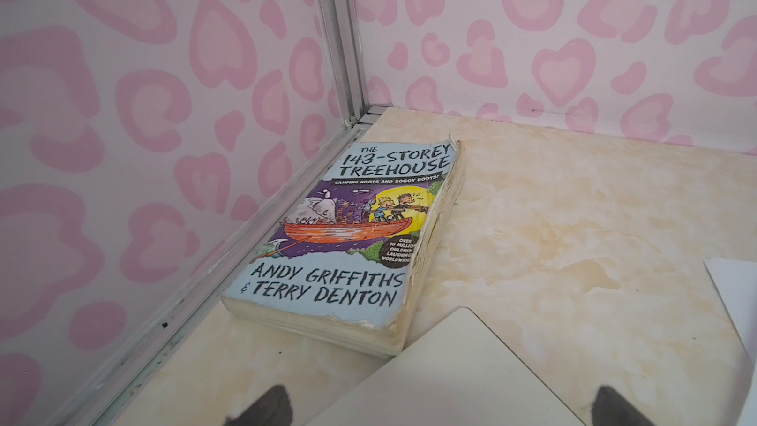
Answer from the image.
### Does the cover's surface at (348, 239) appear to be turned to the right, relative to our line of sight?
no

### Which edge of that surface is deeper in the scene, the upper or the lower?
upper

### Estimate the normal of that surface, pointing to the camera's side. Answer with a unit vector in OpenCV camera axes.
[-0.23, -0.77, -0.60]

